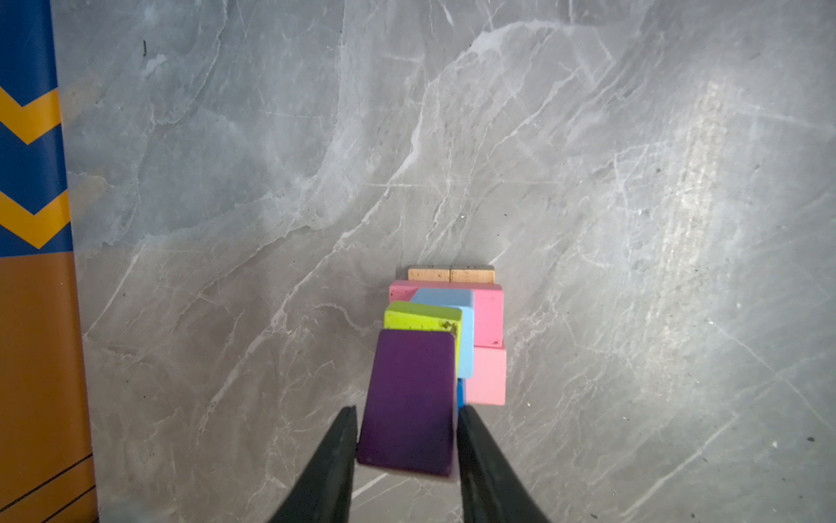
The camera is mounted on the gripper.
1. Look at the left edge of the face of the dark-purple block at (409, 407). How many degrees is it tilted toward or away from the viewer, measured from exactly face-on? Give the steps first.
Normal (right, down, forward): [-0.08, -0.52, -0.85]
Result: Away from the viewer by 6 degrees
